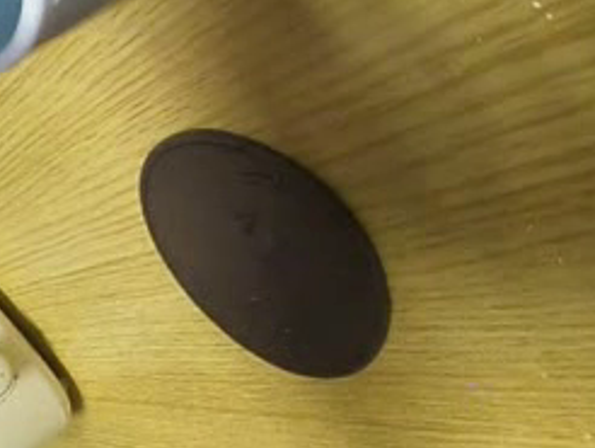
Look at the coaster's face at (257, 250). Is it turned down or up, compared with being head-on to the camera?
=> Down.
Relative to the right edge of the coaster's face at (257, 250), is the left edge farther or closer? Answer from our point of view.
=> Farther.
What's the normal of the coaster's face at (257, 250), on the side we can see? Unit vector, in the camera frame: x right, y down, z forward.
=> (-0.54, 0.50, -0.68)
